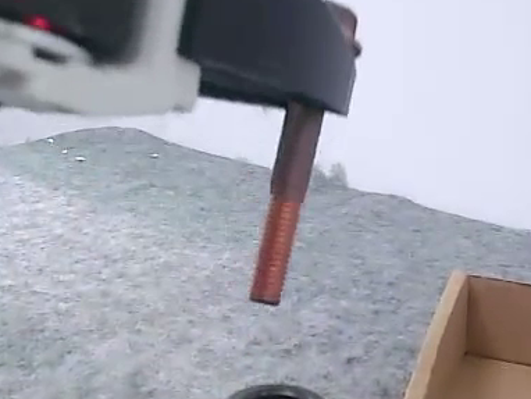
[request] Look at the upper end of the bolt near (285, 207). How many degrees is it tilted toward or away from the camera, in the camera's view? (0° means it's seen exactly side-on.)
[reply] Toward the camera by 4°
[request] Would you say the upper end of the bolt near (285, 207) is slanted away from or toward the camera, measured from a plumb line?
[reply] Away from the camera
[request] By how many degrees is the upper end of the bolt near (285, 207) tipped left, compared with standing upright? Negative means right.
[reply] -12
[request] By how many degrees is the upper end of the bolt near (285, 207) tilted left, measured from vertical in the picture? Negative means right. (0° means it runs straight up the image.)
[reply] -12
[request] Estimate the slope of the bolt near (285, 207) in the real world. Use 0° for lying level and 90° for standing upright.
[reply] 72°
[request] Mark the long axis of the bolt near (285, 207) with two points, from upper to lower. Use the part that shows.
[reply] (307, 106) and (264, 303)
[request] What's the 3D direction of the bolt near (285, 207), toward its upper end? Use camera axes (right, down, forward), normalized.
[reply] [0.21, -0.98, -0.05]
